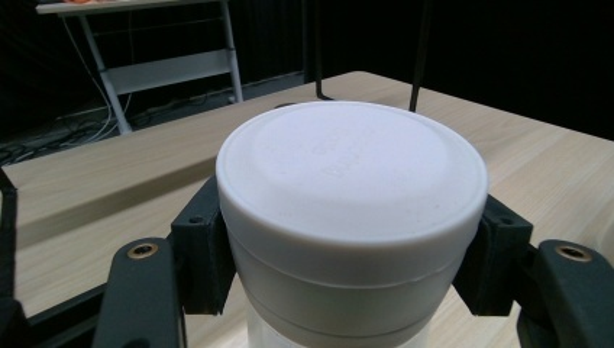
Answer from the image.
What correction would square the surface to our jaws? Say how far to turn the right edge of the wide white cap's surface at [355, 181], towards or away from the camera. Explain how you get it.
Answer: Normal (right, down, forward): (0.01, -0.77, -0.63)
Line between the fingertips: (1.00, 0.00, 0.00)
Result: turn it 1° towards the camera
